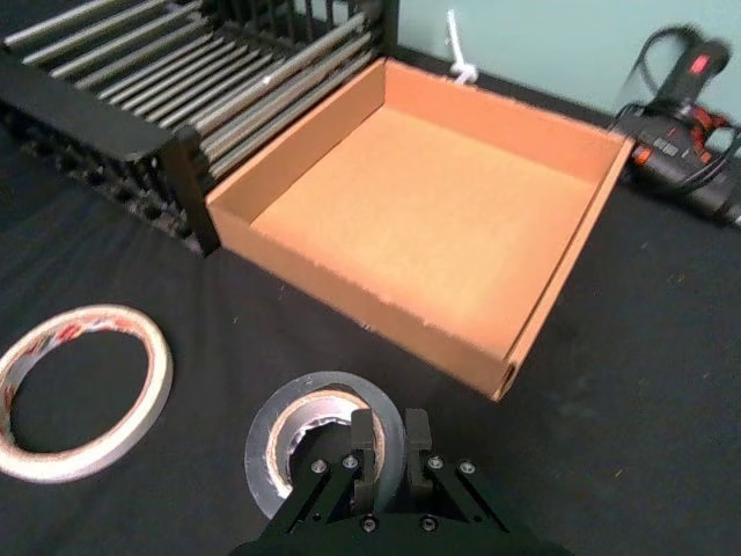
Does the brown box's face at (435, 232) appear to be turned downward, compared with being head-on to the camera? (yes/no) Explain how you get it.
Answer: Normal (right, down, forward): x=-0.01, y=-0.61, z=-0.79
Result: no
